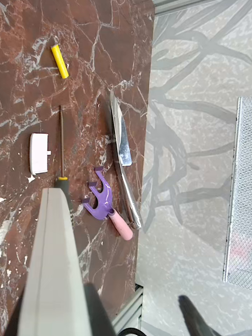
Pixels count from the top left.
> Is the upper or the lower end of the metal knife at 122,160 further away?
The lower end
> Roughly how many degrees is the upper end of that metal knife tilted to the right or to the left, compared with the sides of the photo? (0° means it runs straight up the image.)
8° to the left
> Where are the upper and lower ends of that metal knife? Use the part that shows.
113,92 and 132,229
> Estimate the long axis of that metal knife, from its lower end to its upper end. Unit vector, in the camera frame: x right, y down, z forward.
(-0.12, -0.86, -0.50)
